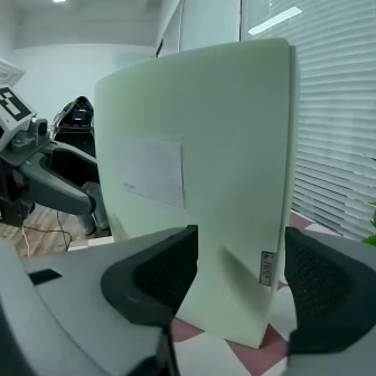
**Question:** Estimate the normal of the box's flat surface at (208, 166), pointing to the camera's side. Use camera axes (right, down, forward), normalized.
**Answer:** (-0.61, 0.32, -0.73)

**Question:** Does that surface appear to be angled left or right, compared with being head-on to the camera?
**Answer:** Left

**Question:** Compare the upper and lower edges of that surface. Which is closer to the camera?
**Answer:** Upper

